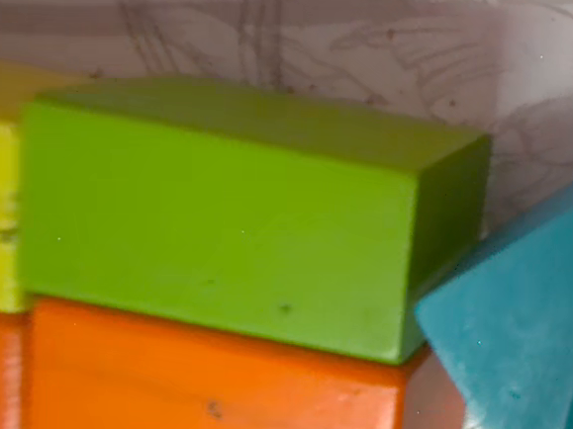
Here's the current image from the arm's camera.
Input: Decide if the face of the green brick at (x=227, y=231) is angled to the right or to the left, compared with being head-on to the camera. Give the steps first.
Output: Normal (right, down, forward): x=-0.56, y=0.26, z=-0.79
Result: To the left
